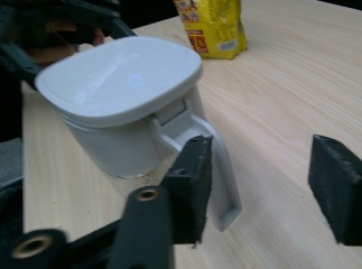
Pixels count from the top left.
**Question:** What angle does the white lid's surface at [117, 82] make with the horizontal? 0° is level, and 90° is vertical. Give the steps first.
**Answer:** Normal (right, down, forward): (-0.21, -0.71, -0.68)
Up: (-0.24, -0.73, -0.65)
Result: 2°

